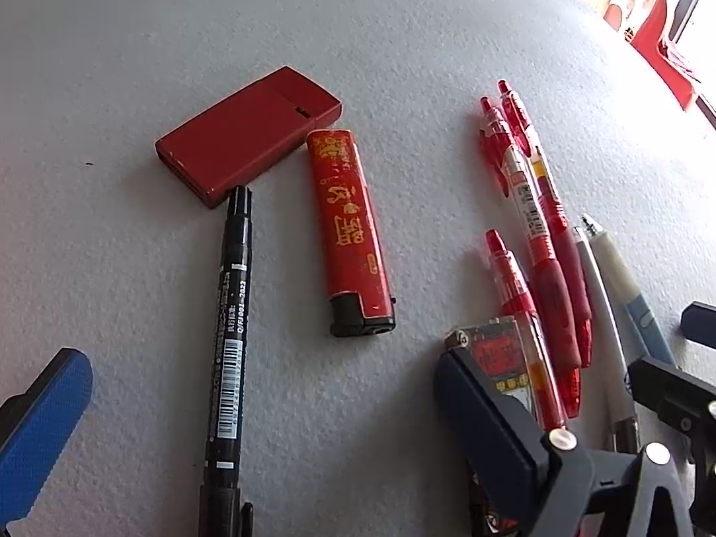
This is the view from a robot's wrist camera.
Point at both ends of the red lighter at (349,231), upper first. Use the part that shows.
(328,128) and (367,335)
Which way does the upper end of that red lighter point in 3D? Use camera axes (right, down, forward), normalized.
(-0.16, -0.90, 0.40)
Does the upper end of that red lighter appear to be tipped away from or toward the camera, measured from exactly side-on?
Away
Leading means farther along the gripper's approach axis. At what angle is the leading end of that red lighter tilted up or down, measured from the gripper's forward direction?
Up by 45 degrees
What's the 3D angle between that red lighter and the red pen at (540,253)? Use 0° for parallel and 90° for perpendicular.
5 degrees
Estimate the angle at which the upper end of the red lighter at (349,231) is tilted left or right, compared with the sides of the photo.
Left by 11 degrees
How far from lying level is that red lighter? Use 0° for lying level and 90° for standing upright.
1 degree
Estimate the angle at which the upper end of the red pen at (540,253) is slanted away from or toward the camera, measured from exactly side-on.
Away by 26 degrees
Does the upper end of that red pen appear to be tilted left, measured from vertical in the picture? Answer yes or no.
Yes
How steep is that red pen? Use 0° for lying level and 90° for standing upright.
0 degrees
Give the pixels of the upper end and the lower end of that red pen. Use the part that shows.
(480,98) and (572,416)
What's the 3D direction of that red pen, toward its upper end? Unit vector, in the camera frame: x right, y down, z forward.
(-0.08, -0.90, 0.43)
